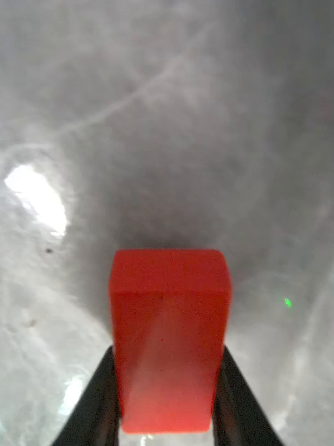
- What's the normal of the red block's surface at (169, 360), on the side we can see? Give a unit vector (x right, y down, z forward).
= x=0.02, y=0.46, z=-0.89
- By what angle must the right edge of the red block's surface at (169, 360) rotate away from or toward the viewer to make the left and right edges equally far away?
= Turn it 3° toward the viewer
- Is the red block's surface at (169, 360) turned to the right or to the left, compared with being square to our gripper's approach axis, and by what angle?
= 2° to the right
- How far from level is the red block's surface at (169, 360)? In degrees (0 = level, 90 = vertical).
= 3°
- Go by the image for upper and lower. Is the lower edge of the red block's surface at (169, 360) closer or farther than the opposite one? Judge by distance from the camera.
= Farther
